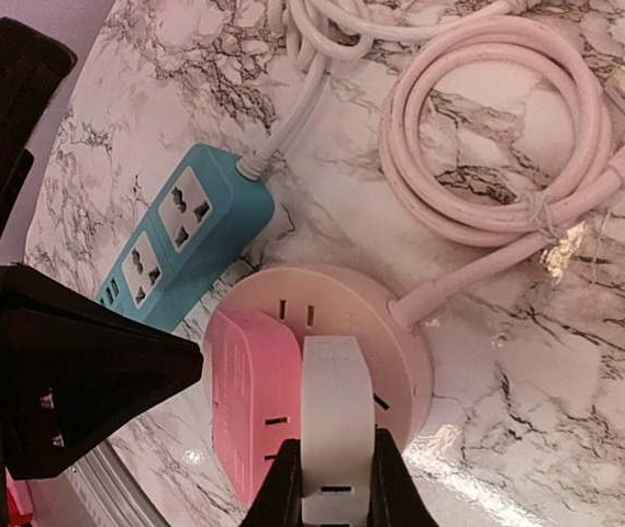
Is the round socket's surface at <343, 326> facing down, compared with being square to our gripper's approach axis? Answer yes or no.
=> no
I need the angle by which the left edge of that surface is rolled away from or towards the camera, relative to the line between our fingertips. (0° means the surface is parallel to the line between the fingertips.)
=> 29° away
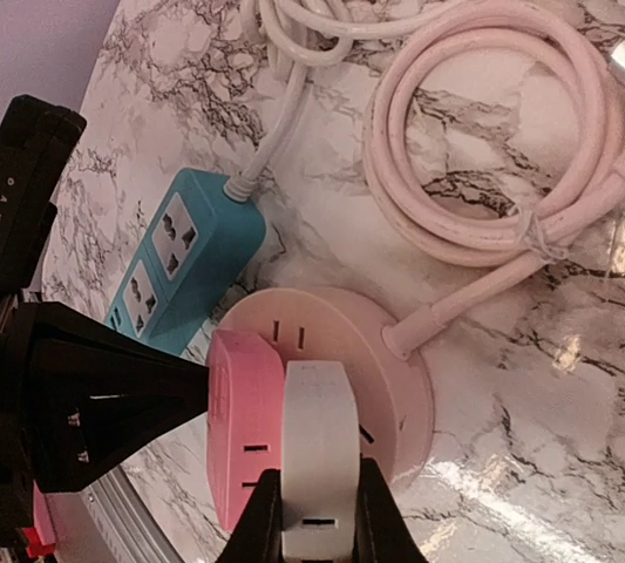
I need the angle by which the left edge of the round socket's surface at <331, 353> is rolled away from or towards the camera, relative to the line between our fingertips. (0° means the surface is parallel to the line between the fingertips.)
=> 41° away
